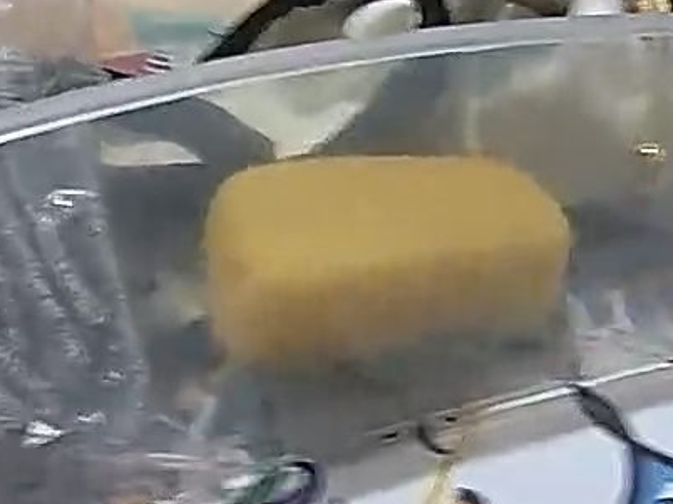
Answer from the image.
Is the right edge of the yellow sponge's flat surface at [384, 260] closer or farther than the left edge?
Farther.
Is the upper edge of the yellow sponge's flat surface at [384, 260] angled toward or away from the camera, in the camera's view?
Toward the camera.
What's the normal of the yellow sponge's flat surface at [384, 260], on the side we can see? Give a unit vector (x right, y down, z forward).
[0.34, 0.51, -0.79]
